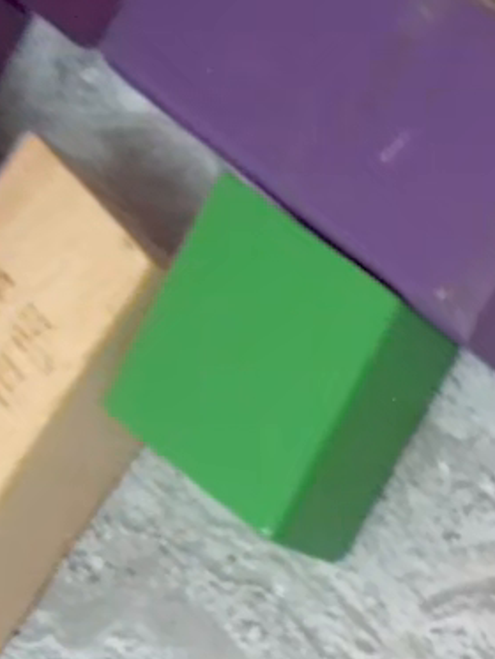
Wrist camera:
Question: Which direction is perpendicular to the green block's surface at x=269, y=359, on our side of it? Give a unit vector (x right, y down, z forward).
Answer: (-0.57, -0.31, -0.77)

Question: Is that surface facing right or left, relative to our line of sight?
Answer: Left.

